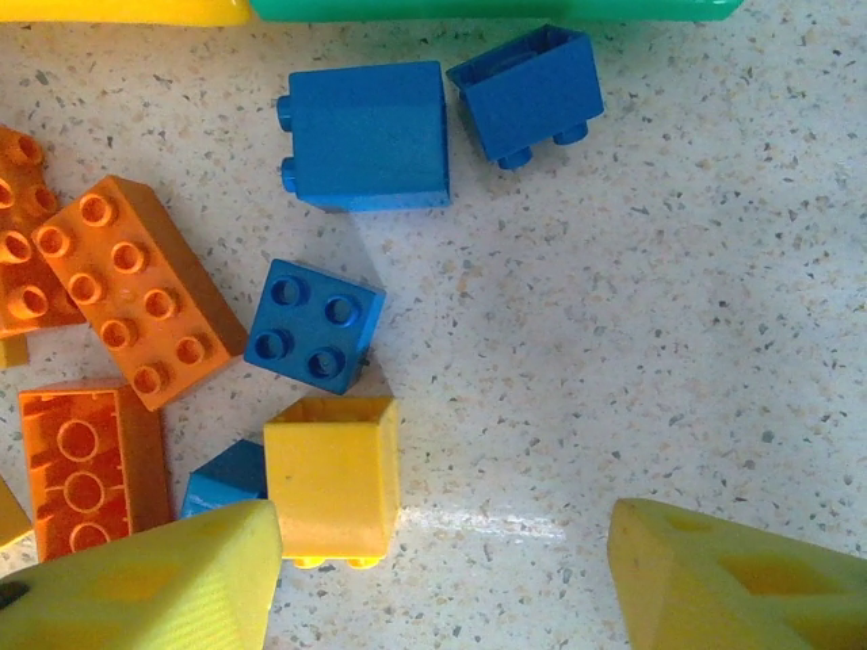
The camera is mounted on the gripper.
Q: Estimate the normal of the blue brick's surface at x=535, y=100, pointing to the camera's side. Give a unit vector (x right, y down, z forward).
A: (0.11, 0.49, -0.86)
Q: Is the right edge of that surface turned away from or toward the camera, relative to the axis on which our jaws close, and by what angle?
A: away from the camera by 7 degrees
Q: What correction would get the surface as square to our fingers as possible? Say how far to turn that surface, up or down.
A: turn it up by 4 degrees
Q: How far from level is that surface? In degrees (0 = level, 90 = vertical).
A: 27 degrees
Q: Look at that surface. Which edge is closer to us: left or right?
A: the left edge
